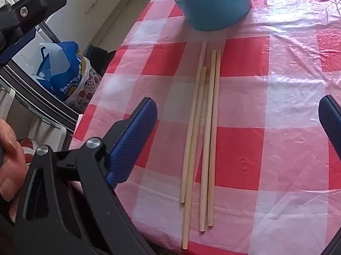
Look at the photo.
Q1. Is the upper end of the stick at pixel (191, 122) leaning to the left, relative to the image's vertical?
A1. No

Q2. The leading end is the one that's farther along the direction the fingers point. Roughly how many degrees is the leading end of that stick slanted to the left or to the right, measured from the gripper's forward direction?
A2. Right by 2 deg

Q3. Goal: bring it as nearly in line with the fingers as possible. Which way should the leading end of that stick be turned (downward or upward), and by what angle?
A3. Turn it down by 32 deg

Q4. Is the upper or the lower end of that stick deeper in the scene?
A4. Upper

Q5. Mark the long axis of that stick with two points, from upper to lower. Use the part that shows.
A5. (205, 41) and (181, 202)

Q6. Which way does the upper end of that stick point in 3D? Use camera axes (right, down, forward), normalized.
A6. (0.20, -0.93, 0.31)

